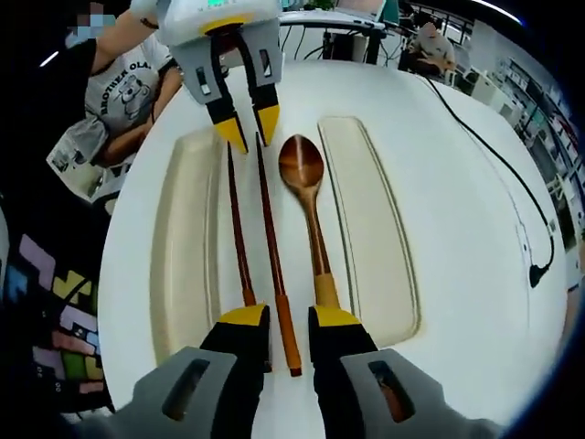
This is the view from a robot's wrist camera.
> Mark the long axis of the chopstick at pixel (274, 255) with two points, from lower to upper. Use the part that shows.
(296, 376) and (257, 132)
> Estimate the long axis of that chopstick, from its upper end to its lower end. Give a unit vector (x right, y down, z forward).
(0.18, 0.87, -0.45)
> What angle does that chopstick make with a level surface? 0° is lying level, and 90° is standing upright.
1°
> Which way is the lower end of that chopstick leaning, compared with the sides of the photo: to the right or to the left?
right
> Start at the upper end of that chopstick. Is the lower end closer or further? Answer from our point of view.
closer
